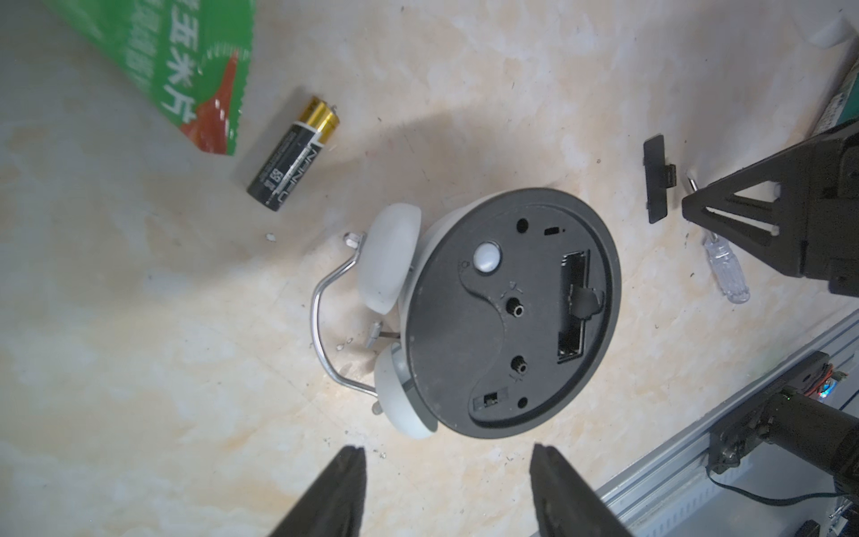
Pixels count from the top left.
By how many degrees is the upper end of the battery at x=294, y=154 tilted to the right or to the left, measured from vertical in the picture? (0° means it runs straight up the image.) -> 34 degrees right
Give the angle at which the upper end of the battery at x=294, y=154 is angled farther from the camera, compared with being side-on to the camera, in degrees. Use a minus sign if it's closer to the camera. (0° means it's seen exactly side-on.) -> 2
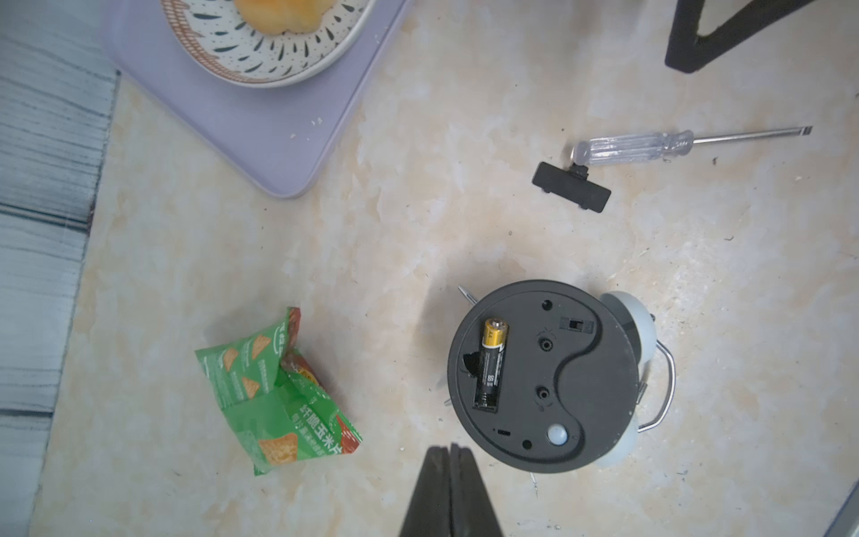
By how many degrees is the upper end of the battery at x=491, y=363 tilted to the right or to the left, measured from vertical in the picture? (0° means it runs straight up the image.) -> 7 degrees right
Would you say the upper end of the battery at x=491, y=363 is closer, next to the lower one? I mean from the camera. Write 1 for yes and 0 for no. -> 1
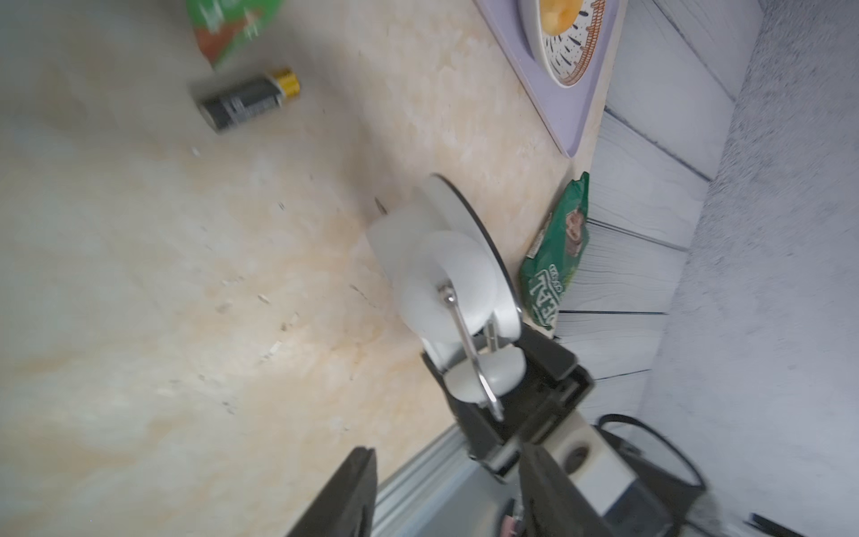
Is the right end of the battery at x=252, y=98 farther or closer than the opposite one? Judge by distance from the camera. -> Farther
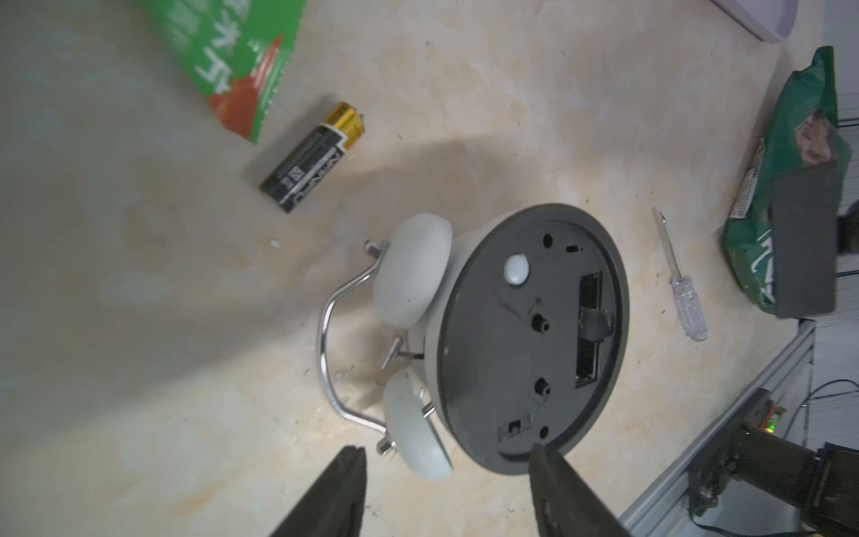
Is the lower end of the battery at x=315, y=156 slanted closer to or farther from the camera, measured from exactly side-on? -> Closer
